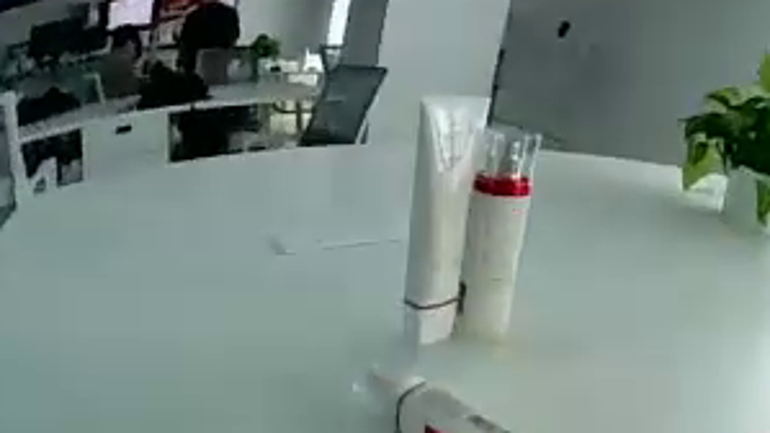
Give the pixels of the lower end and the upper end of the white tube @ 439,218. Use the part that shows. 426,344 and 457,94
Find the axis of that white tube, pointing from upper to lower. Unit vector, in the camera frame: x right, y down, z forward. (-0.06, 0.96, 0.28)
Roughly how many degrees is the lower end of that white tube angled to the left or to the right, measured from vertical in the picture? Left by 7 deg.
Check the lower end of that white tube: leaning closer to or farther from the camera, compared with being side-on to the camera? Farther.
